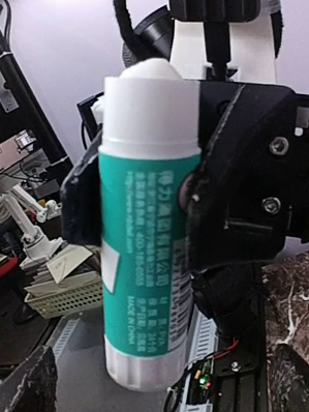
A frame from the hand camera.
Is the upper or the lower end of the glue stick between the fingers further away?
The lower end.

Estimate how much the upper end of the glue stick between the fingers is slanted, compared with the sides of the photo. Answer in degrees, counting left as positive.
-1

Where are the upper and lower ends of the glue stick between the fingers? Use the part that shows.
column 148, row 59 and column 144, row 390

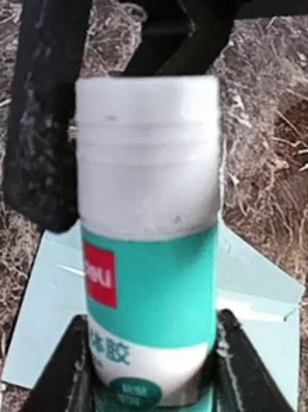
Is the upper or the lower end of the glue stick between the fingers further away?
The lower end.

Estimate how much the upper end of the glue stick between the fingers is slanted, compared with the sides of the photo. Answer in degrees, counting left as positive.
0

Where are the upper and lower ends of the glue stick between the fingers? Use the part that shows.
column 151, row 77 and column 151, row 408

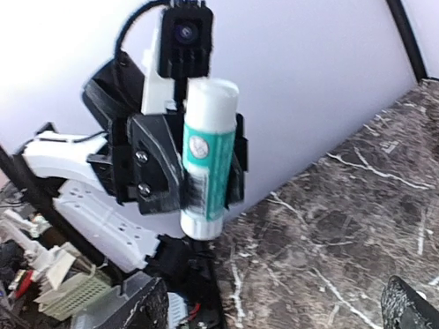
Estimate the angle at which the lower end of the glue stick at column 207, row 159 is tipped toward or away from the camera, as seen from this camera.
30 deg away from the camera.

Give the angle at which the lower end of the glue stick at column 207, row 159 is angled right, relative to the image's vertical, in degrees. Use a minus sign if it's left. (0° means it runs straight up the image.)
-3

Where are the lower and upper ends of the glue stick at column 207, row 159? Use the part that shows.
column 205, row 239 and column 213, row 78

